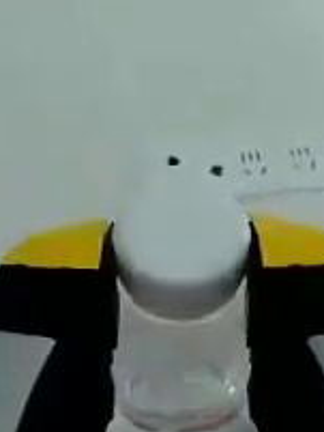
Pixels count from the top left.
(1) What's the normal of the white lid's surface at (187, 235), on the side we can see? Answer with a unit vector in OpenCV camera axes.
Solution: x=-0.05, y=-0.54, z=-0.84
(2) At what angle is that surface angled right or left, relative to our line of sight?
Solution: 0 degrees
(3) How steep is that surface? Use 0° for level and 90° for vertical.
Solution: 6 degrees
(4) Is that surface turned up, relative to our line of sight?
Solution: yes
